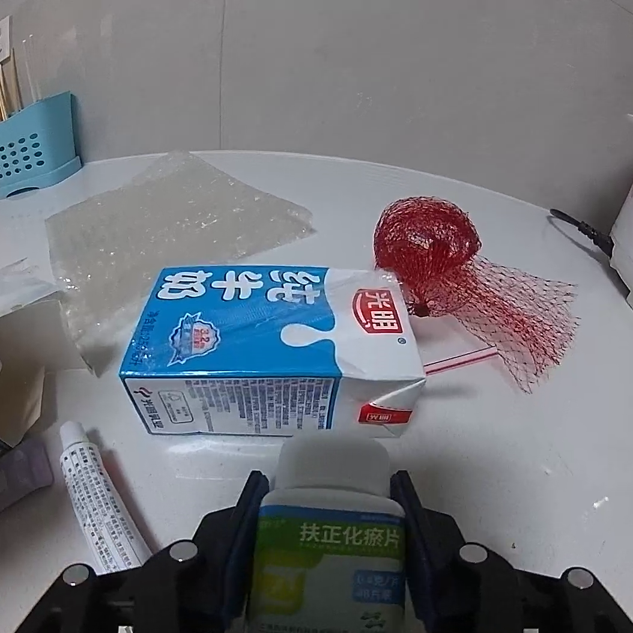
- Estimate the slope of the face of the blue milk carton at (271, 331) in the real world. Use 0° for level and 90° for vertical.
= 2°
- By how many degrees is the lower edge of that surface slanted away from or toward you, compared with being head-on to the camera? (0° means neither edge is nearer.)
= 44° toward me
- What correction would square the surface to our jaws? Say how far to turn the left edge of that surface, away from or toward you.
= Turn it 7° away from me
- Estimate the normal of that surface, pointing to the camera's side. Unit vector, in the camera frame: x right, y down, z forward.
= (0.09, -0.73, -0.68)
